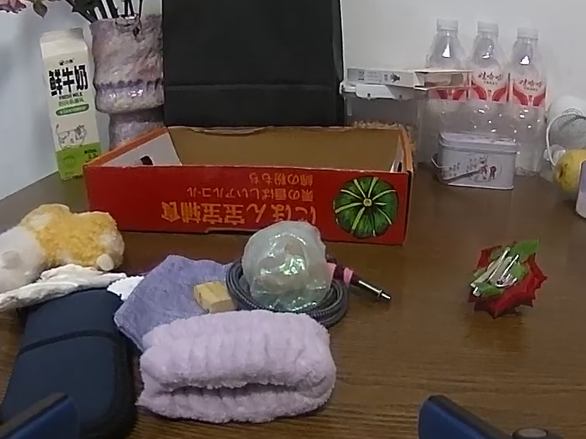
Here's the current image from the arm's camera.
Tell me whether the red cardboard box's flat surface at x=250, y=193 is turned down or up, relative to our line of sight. down
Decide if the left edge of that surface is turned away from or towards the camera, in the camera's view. away
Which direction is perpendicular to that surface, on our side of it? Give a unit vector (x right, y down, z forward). [-0.17, 0.37, -0.92]
